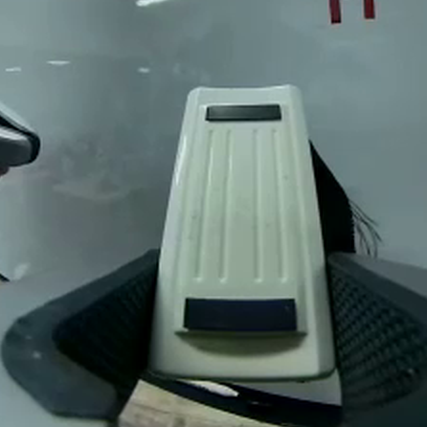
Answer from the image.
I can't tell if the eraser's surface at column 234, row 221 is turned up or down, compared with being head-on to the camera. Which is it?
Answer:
Up.
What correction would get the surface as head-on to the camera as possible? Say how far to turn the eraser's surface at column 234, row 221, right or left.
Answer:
Turn it right by 7 deg.
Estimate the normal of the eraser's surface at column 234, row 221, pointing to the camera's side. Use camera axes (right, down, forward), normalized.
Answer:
(-0.18, -0.38, -0.91)
